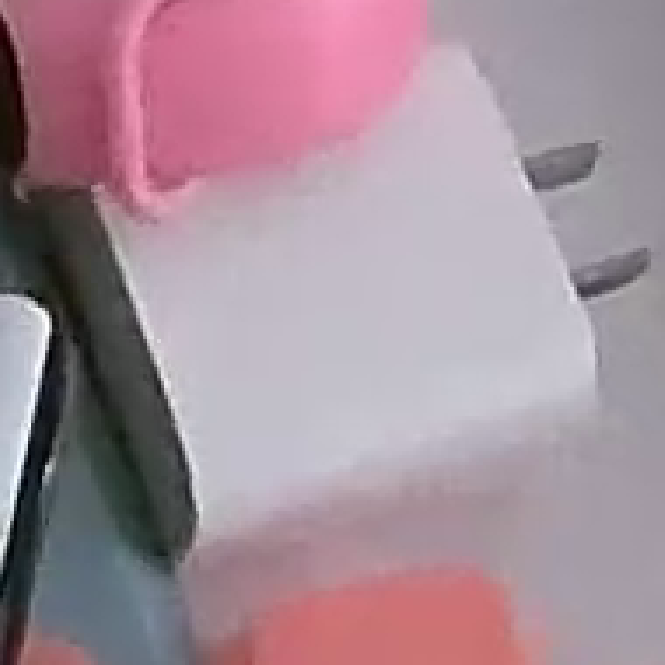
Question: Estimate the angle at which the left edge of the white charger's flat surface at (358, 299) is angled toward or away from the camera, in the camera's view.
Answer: 20 deg toward

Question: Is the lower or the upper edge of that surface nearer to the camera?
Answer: lower

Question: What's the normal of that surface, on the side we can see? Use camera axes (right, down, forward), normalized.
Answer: x=0.30, y=-0.37, z=-0.88

